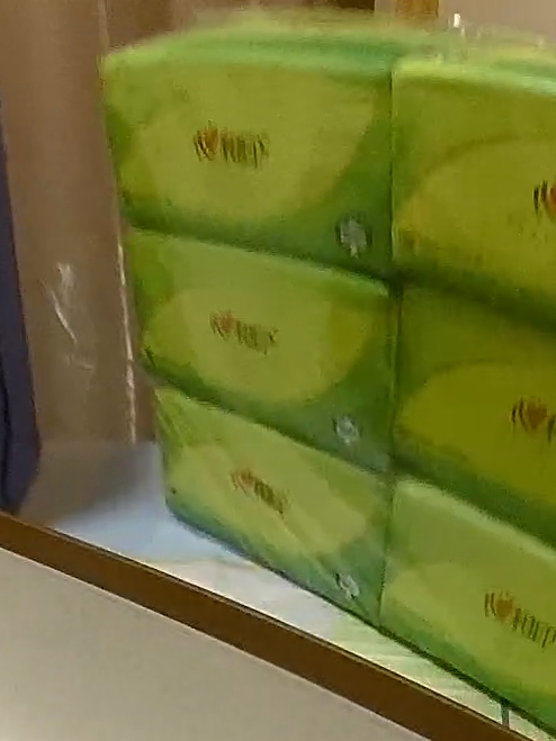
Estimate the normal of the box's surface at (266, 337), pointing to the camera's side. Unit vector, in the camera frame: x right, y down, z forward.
x=-0.61, y=0.36, z=-0.71

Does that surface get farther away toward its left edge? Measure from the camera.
yes

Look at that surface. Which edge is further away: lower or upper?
lower

